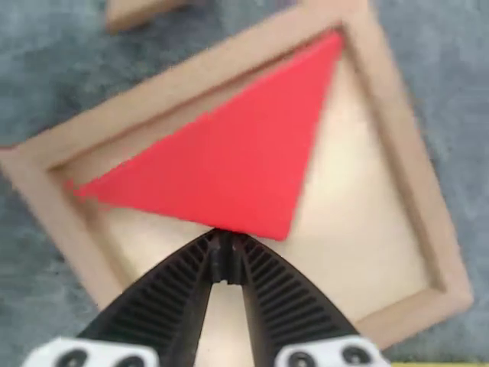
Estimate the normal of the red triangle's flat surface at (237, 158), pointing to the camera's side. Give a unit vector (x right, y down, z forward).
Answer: [0.17, 0.23, -0.96]
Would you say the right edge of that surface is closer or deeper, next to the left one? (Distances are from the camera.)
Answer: Deeper.
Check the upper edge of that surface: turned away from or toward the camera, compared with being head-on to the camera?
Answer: Toward.
